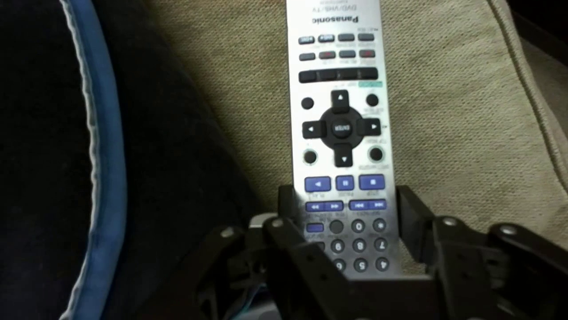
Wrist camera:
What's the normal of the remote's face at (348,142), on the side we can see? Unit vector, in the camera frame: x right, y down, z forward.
(-0.05, -0.11, -0.99)
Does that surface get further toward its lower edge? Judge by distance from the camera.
No.
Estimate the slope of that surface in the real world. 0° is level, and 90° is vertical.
7°.
